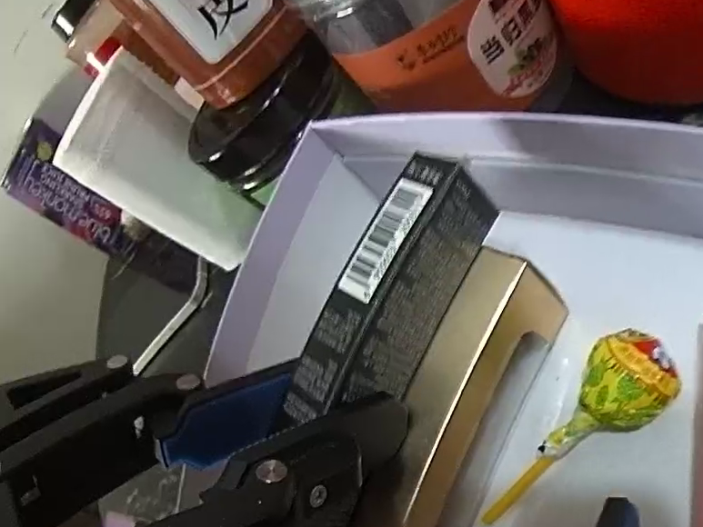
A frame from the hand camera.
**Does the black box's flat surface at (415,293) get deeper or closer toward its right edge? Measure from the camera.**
deeper

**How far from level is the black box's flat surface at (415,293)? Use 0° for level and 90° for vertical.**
89°

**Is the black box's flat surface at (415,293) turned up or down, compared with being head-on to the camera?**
down

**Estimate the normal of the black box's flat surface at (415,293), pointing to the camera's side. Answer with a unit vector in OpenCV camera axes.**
x=0.58, y=0.28, z=-0.77

